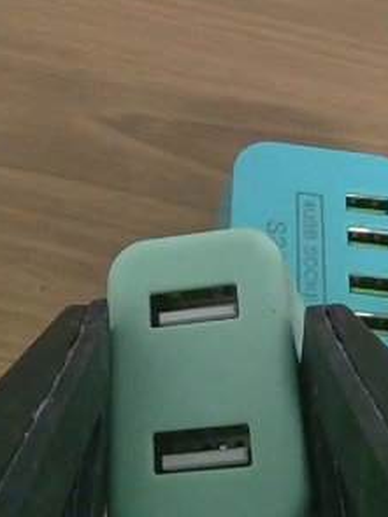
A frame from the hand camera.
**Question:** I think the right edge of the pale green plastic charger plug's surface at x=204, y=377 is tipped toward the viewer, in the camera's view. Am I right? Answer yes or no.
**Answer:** yes

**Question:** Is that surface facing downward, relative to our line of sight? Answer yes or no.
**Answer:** no

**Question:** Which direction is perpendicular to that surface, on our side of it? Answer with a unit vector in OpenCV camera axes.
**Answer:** x=-0.18, y=-0.29, z=-0.94

